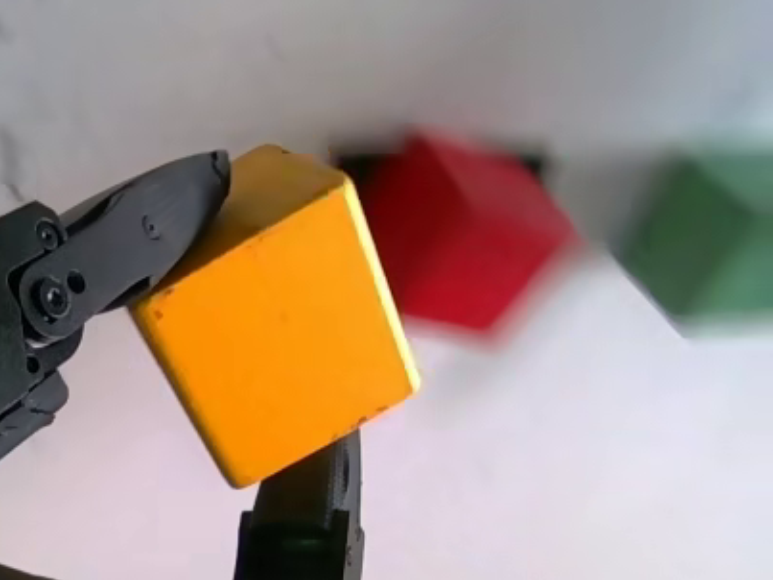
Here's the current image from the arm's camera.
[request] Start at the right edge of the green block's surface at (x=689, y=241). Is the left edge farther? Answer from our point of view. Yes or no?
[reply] Yes
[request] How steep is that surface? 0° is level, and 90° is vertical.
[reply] 83°
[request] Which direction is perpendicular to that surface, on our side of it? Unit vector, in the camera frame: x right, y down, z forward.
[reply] x=-0.93, y=-0.06, z=-0.37
